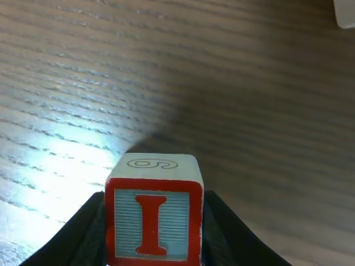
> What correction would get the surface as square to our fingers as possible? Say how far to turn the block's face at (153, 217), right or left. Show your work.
Normal (right, down, forward): [0.03, 0.08, -1.00]
Fingers: [-0.08, -0.48, 0.87]
Result: turn it 4 degrees right
